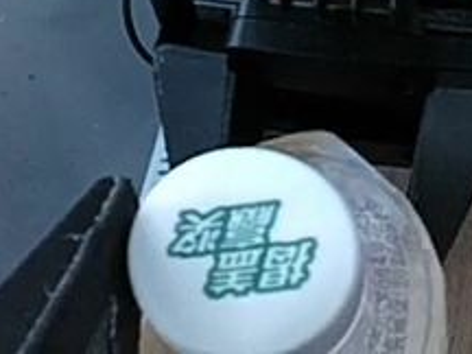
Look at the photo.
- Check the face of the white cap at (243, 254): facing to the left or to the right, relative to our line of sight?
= left
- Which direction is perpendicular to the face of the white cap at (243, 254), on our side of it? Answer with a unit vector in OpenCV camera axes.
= x=-0.21, y=-0.20, z=-0.96
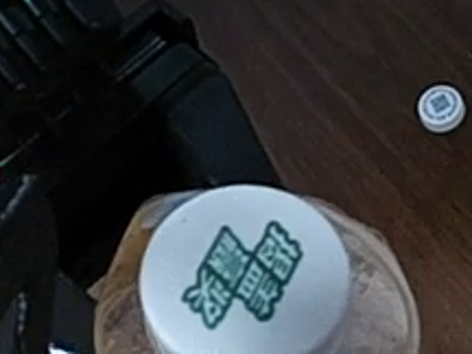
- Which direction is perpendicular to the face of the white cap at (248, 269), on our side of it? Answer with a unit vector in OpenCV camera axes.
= x=-0.07, y=-0.30, z=-0.95
